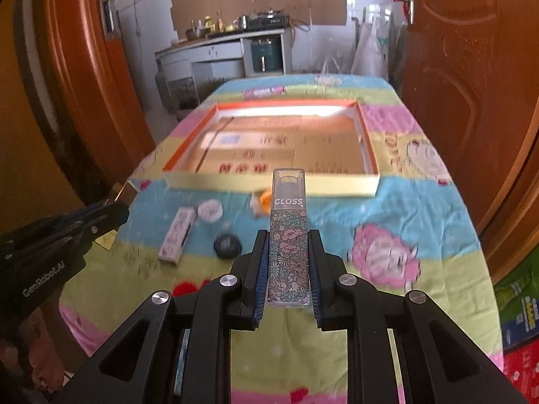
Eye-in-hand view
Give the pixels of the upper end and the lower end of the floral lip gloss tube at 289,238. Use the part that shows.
290,168 and 287,307

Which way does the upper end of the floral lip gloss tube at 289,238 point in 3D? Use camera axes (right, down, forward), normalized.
(0.07, -0.78, 0.62)

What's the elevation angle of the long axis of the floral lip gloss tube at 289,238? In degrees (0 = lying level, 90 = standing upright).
3 degrees

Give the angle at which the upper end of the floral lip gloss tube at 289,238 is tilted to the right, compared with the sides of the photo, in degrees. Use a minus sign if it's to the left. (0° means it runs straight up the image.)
1

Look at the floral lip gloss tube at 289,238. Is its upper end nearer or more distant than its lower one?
More distant

